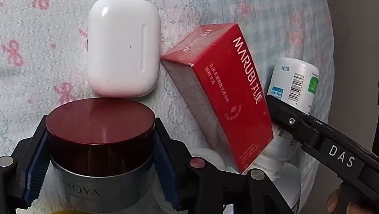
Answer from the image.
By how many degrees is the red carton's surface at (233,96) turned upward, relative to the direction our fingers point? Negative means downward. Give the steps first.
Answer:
Normal (right, down, forward): x=0.50, y=0.30, z=-0.81
Fingers: x=-0.38, y=-0.43, z=0.82
Result: 8
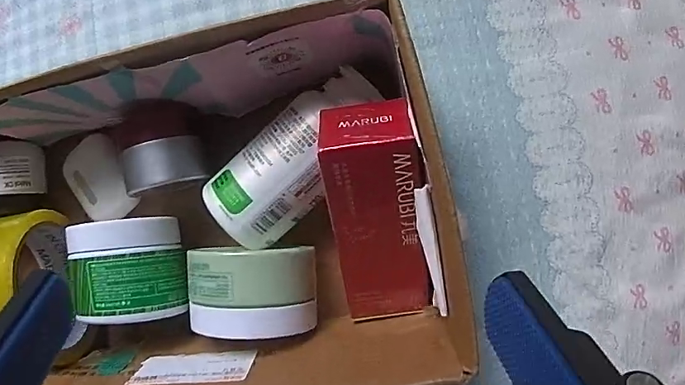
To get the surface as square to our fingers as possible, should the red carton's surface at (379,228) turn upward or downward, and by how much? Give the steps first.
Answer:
Normal (right, down, forward): x=-0.07, y=0.56, z=-0.82
Fingers: x=-0.13, y=-0.36, z=0.92
Result: Turn it upward by 14°.
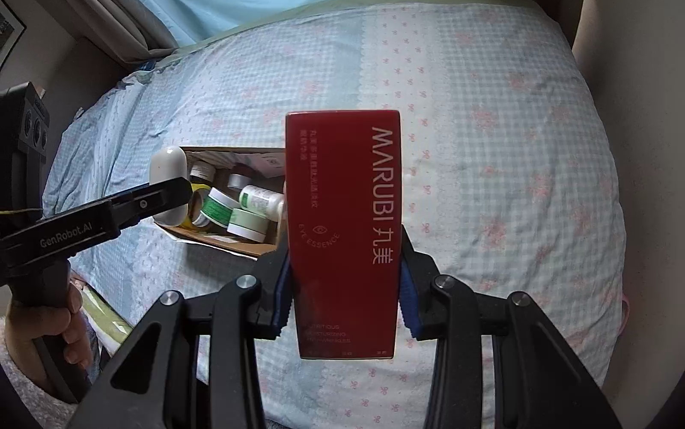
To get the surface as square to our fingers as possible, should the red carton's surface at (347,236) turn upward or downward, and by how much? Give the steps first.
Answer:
Normal (right, down, forward): x=-0.01, y=0.19, z=-0.98
Fingers: x=0.00, y=-0.43, z=0.90
Result: Turn it downward by 14°.
